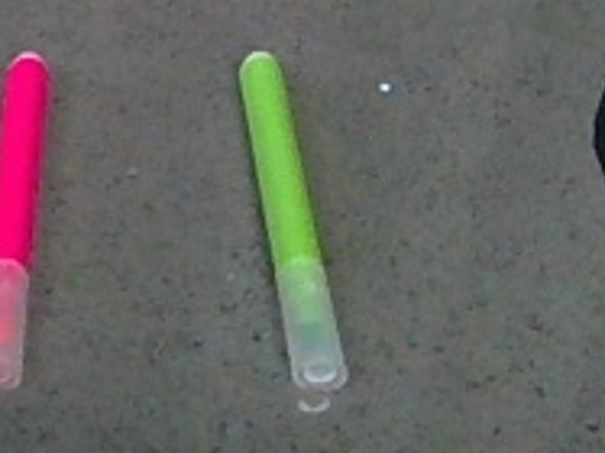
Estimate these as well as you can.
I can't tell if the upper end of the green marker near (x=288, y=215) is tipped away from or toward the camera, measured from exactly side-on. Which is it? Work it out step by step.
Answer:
Ends: upper (x=254, y=53); lower (x=323, y=391)
Axis, lower to upper (right, down, forward): [-0.14, -0.75, 0.64]
Result: away
